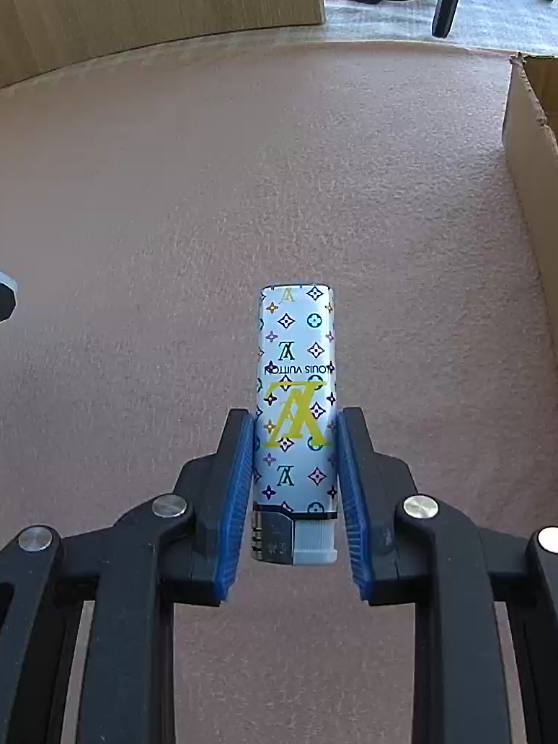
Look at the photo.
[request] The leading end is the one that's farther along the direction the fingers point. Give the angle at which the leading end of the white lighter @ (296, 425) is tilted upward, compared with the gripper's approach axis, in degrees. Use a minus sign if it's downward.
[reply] 52
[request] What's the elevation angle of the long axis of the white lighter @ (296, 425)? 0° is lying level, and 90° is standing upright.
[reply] 7 deg.
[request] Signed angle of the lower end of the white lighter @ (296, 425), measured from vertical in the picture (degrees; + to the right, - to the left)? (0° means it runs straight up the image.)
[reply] 0
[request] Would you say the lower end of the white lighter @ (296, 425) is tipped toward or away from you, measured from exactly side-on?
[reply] Toward.
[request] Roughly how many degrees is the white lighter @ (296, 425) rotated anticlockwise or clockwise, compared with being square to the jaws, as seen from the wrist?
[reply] 0 deg.
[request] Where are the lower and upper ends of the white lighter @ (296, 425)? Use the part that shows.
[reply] (296, 564) and (296, 284)
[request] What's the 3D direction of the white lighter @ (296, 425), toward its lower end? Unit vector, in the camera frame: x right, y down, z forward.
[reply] [-0.01, 0.97, -0.25]
